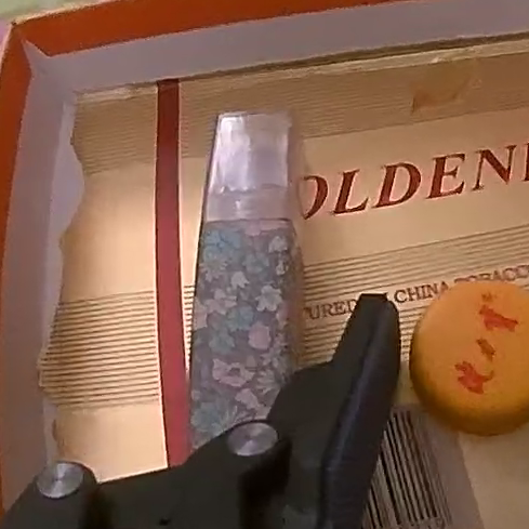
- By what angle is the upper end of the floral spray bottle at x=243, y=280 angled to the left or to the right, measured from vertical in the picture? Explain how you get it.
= Ends: upper x=261, y=110; lower x=236, y=450
Result: To the right by 4°
